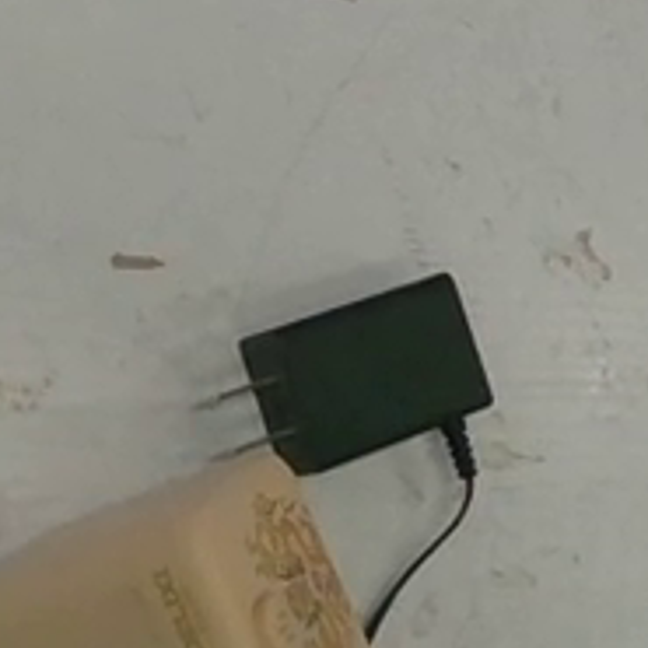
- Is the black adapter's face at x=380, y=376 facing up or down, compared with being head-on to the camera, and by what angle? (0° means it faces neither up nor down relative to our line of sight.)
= 5 degrees up.
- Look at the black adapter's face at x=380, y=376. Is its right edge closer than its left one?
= No.
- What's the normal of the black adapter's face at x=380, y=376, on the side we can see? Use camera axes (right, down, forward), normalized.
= x=0.40, y=-0.11, z=-0.91
